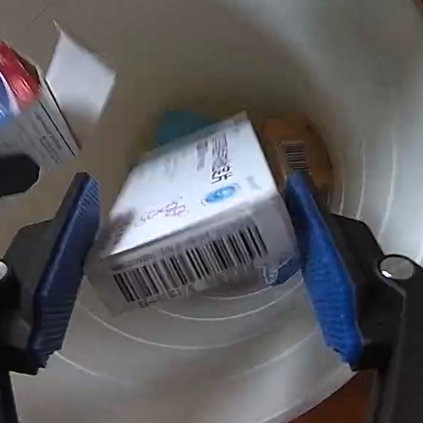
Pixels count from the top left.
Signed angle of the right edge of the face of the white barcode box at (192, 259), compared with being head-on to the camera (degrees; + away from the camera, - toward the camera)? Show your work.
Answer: Normal (right, down, forward): (0.07, 0.29, -0.96)
Result: 2
